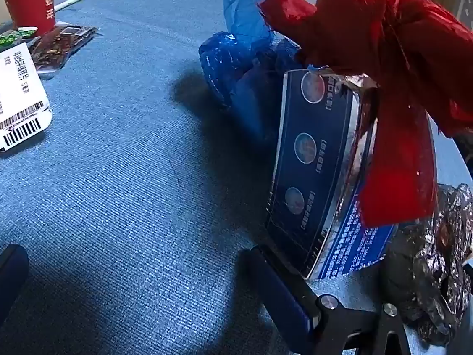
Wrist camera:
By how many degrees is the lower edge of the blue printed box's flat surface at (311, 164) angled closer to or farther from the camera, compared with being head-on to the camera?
Farther from the camera by 15 degrees
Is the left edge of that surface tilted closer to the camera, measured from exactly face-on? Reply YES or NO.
NO
